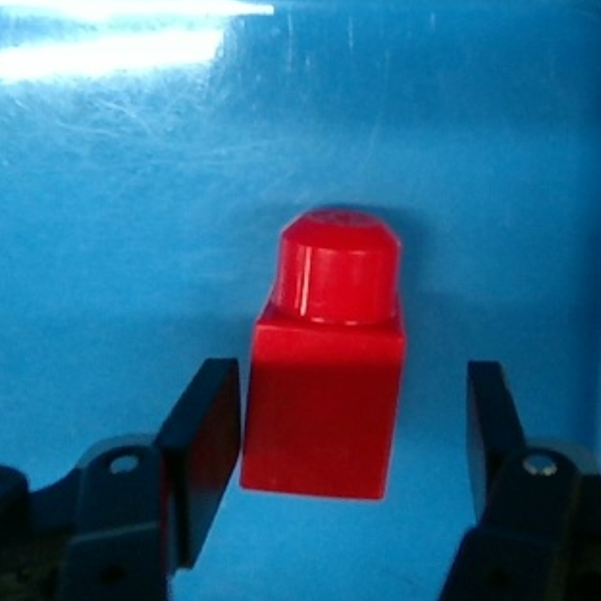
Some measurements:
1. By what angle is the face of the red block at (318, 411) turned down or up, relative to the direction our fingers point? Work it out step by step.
Normal (right, down, forward): [-0.06, 0.29, -0.96]
Fingers: [0.13, -0.28, 0.95]
Result: 0°
